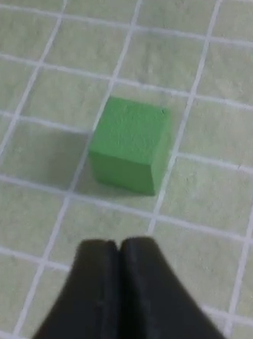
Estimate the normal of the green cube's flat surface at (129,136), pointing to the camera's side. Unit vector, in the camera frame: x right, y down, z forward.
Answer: x=-0.07, y=-0.48, z=-0.88
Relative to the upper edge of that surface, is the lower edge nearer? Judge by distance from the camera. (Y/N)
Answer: Y
